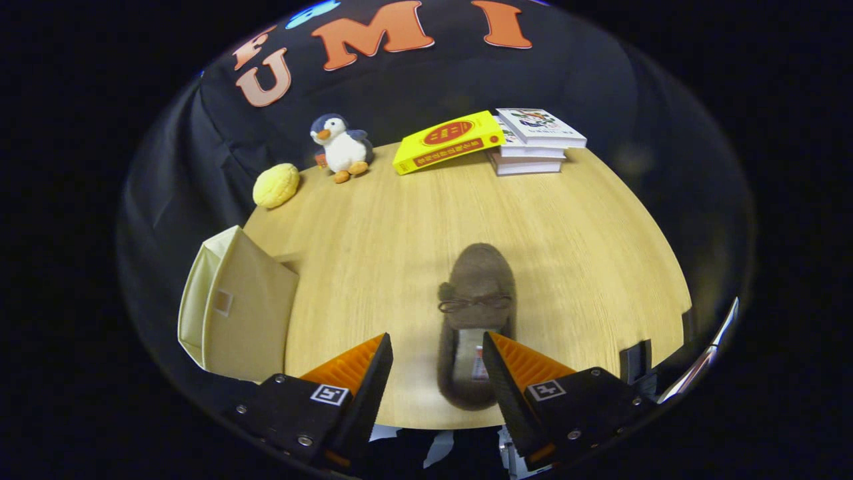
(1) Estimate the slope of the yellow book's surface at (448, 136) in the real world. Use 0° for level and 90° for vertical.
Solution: 16 degrees
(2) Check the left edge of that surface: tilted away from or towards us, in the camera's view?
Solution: Away
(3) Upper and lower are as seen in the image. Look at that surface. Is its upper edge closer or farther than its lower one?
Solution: Farther
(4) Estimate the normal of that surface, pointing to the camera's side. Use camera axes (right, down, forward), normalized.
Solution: x=-0.47, y=-0.53, z=-0.71
